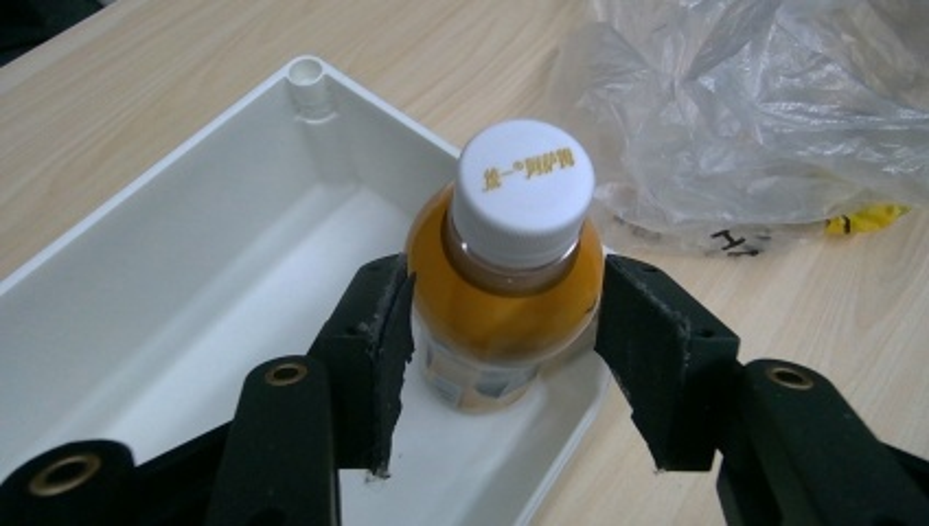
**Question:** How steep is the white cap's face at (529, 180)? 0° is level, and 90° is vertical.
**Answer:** 3°

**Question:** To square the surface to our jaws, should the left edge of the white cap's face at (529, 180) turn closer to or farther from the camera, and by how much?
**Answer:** Turn it farther from the camera by 1°

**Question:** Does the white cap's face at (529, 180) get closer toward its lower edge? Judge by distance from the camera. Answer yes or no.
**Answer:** Yes

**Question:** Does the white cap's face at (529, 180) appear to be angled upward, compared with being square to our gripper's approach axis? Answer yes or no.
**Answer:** Yes

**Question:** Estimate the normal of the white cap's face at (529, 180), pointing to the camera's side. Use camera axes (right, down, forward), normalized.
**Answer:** x=0.02, y=-0.35, z=-0.94

